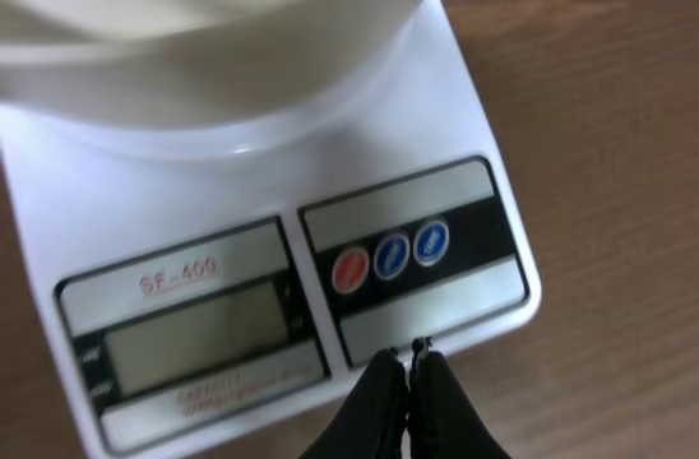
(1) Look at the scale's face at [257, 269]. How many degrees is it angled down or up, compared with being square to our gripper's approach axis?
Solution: 32° up
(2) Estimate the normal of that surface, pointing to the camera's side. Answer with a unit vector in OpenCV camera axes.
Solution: [0.02, -0.10, -1.00]
